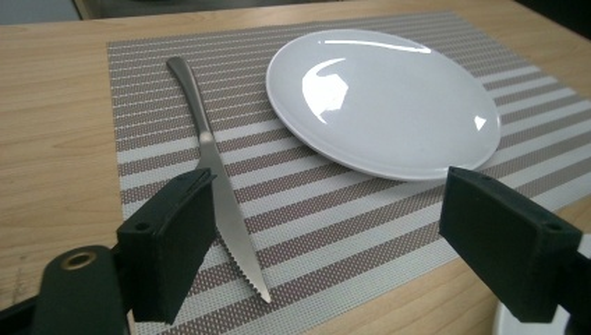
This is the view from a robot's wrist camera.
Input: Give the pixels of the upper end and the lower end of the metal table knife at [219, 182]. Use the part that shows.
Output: [179, 56] and [259, 306]
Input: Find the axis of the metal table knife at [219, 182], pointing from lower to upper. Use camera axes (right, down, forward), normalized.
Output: x=-0.38, y=-0.74, z=0.55
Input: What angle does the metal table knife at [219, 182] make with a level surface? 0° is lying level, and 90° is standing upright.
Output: 0 degrees
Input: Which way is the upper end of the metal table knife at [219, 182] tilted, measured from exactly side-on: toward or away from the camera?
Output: away from the camera
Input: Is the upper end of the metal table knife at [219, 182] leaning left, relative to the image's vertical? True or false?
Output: true
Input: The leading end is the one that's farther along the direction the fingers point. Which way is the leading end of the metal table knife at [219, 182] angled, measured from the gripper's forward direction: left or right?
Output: left
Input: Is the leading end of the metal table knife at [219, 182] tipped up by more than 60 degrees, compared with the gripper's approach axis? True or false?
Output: false
